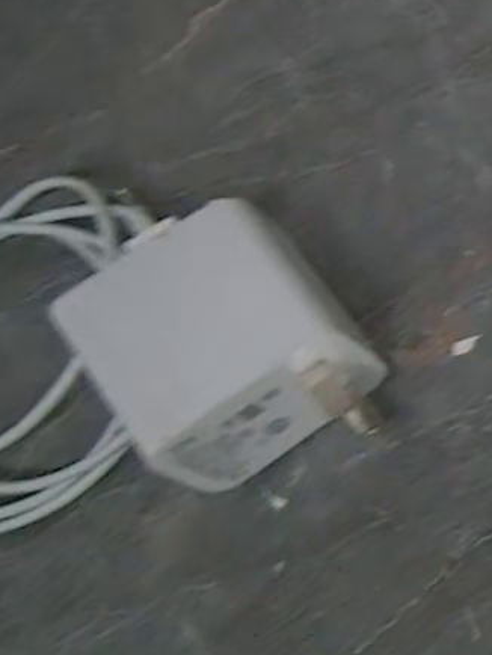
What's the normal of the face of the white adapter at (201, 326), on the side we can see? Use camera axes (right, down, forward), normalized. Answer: (-0.55, -0.40, -0.74)
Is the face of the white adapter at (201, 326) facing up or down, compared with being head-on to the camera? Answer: Up.
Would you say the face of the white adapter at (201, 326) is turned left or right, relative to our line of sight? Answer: Left.
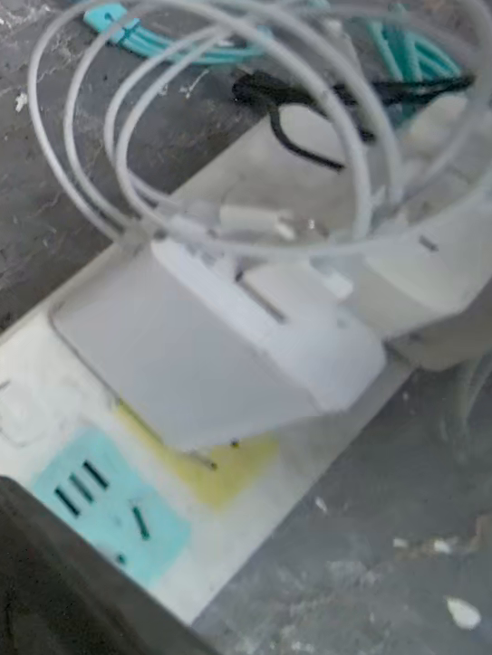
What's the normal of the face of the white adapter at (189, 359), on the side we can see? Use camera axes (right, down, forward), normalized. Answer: (-0.38, 0.56, -0.74)
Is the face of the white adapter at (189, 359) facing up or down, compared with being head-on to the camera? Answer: Down.
